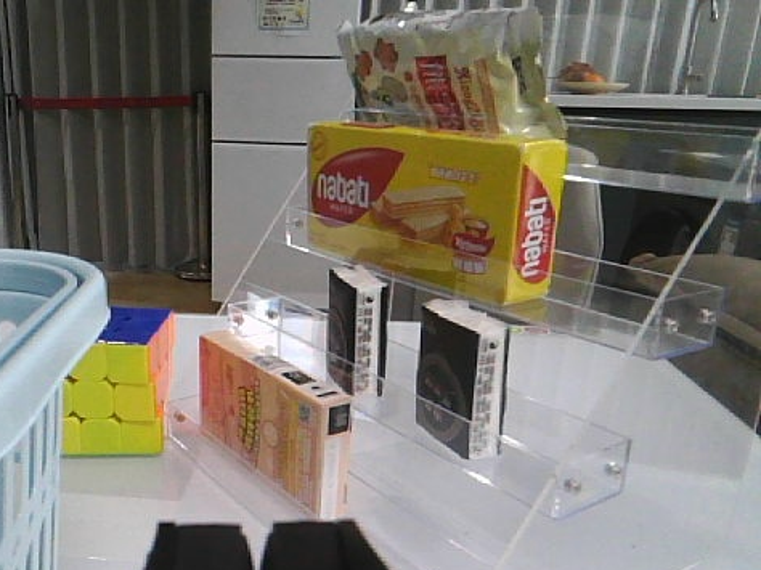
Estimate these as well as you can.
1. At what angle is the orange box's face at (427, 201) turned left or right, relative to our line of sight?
45 degrees left
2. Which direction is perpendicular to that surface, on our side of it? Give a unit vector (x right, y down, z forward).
[-0.75, 0.15, -0.65]
